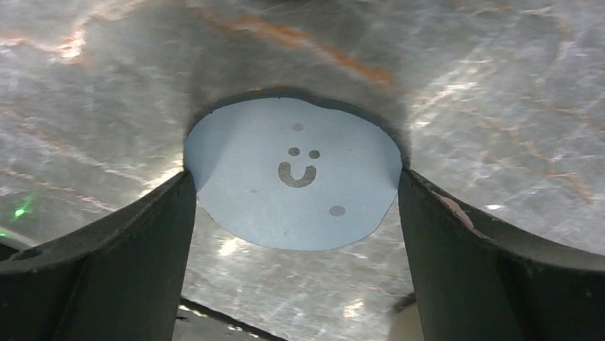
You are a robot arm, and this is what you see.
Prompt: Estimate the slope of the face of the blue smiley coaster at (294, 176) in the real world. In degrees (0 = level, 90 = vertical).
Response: 3°

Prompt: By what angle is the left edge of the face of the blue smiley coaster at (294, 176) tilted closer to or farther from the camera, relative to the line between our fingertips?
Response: farther from the camera by 1°

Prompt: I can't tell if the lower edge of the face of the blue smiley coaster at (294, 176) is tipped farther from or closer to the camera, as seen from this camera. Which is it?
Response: farther from the camera

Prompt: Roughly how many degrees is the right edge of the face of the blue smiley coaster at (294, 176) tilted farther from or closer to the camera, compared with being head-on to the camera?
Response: closer to the camera by 2°

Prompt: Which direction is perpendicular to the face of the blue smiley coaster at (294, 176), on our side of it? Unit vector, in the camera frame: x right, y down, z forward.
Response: [-0.01, 0.67, -0.74]

